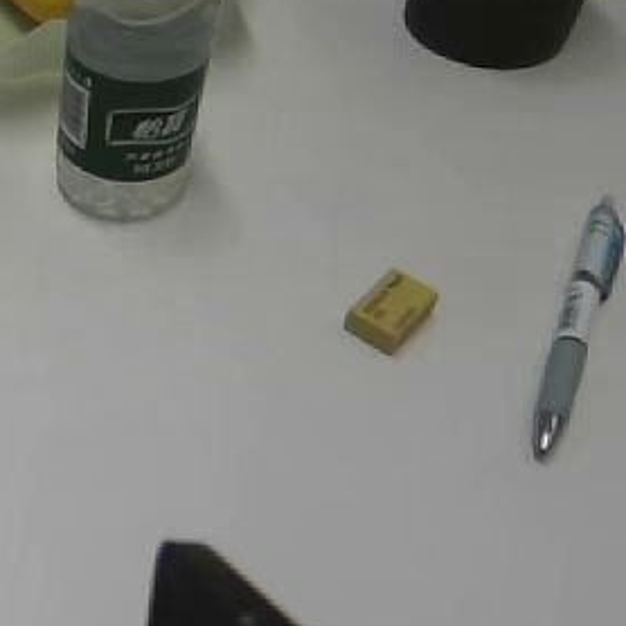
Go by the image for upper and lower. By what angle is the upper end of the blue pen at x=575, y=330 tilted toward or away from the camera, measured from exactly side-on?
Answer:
47 degrees away.
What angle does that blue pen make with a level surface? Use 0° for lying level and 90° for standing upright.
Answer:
0 degrees.
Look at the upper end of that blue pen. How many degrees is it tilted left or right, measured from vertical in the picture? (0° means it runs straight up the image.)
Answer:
17 degrees right.
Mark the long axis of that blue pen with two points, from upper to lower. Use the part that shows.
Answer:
x=614, y=197 and x=536, y=459
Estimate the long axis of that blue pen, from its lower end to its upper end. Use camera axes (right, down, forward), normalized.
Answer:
(0.30, -0.66, 0.69)
